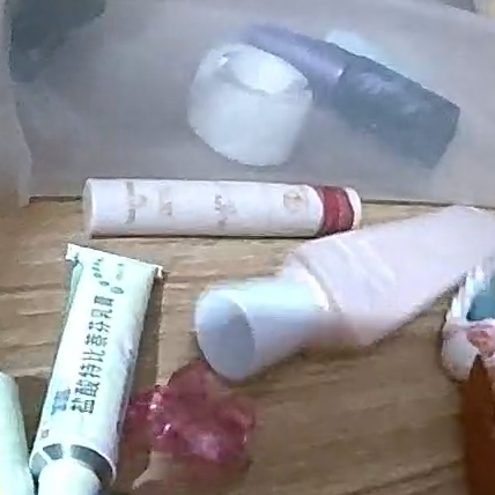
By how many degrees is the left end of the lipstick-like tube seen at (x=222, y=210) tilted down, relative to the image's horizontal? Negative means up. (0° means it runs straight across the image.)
-2
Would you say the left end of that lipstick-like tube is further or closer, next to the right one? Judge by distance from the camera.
Closer
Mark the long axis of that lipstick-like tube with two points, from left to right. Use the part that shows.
(x=81, y=208) and (x=362, y=216)
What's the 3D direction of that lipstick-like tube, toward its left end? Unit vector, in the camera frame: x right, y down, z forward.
[-0.89, 0.00, -0.45]
